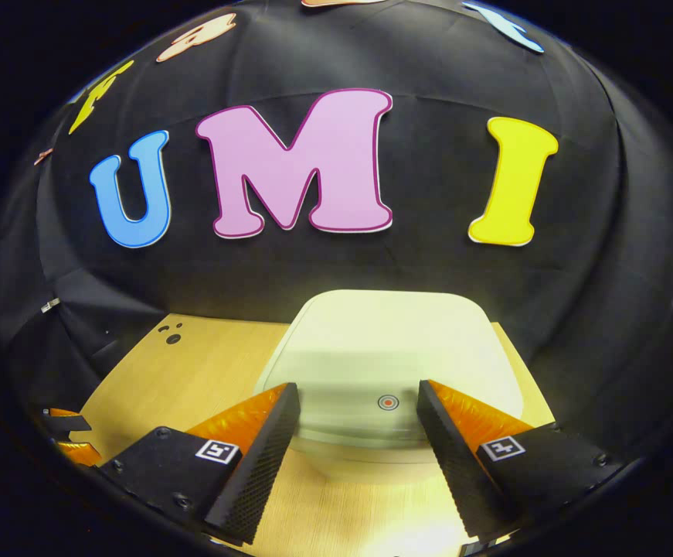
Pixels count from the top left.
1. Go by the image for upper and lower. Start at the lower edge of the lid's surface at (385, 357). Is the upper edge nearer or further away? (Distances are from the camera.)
further away
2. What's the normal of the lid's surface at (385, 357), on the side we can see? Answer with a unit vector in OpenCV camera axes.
x=-0.08, y=-0.88, z=-0.47
